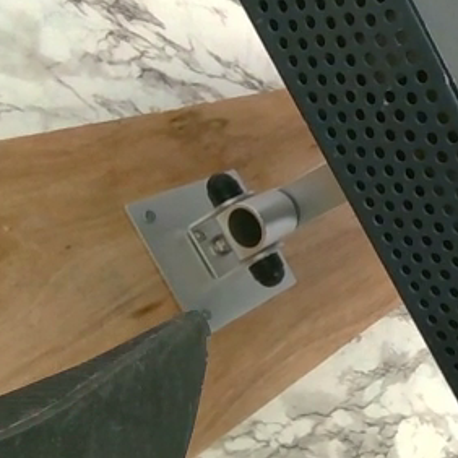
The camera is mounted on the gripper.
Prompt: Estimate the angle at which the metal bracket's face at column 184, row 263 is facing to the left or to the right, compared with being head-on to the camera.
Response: To the right by 31°

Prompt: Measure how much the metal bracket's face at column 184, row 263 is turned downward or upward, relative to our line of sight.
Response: Upward by 21°

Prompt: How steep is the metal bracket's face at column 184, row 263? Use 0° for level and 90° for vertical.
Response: 3°

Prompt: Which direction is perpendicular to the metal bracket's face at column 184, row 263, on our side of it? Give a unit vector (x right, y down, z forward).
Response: (0.54, -0.35, -0.77)

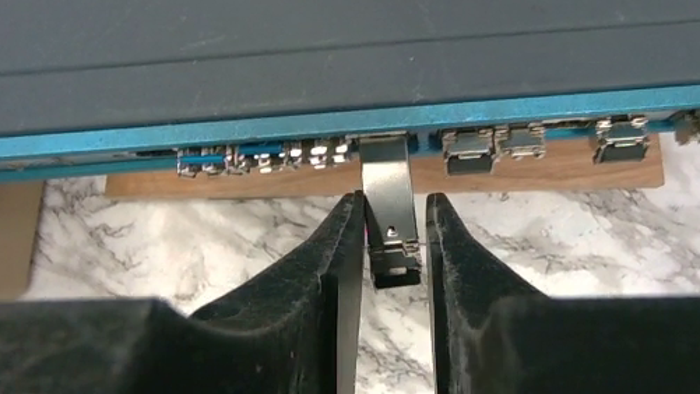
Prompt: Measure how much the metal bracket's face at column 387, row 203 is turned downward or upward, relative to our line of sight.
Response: Downward by 1°

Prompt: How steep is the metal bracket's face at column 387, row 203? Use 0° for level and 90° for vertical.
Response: 6°

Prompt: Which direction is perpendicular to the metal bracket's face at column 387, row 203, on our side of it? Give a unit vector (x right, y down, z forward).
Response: (-0.17, 0.00, -0.98)

